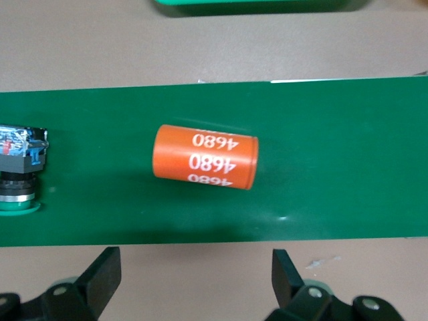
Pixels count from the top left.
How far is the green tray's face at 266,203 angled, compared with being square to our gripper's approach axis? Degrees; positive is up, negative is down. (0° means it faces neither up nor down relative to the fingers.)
-1
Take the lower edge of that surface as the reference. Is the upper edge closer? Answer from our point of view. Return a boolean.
True
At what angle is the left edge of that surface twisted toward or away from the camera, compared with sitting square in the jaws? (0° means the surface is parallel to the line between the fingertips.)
Away by 2°
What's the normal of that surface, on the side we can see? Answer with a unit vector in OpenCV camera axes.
(-0.03, 0.13, -0.99)
